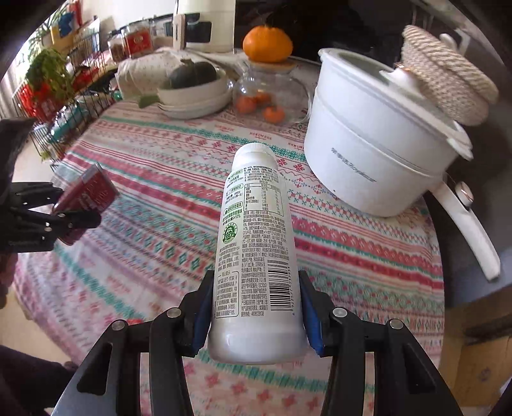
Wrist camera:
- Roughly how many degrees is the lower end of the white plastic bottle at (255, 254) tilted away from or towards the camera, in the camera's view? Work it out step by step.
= Ends: lower (254, 364); upper (257, 142)
Axis, upper to lower (right, down, forward): [-0.01, 0.74, -0.67]
Result: 41 degrees towards
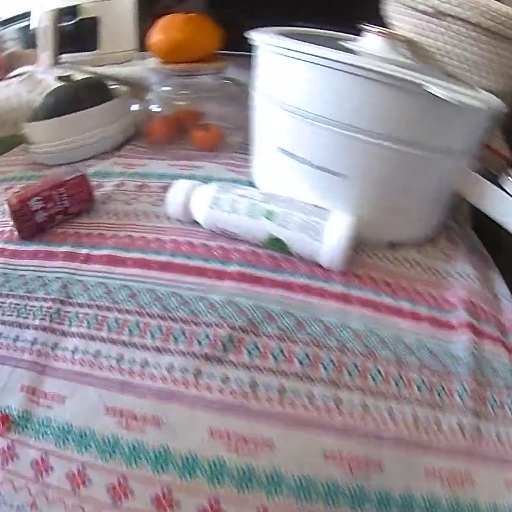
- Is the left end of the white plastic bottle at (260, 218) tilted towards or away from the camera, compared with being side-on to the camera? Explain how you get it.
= Ends: left (166, 196); right (353, 250)
Axis, right to left (right, down, forward): [-0.91, -0.30, 0.27]
Result: Away
